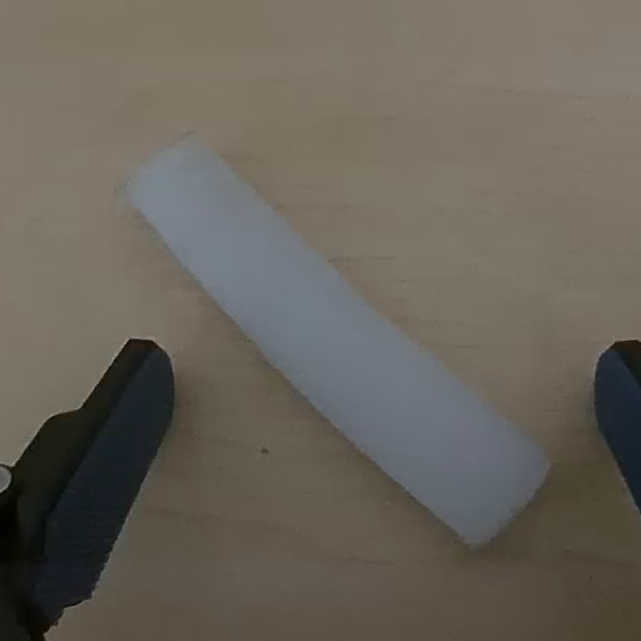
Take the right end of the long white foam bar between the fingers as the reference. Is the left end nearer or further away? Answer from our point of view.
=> further away
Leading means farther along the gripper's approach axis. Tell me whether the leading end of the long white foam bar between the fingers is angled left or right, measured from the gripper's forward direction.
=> left
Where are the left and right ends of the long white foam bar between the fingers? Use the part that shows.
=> (153, 155) and (519, 513)
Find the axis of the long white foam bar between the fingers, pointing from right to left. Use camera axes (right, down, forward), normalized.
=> (-0.66, -0.65, 0.38)
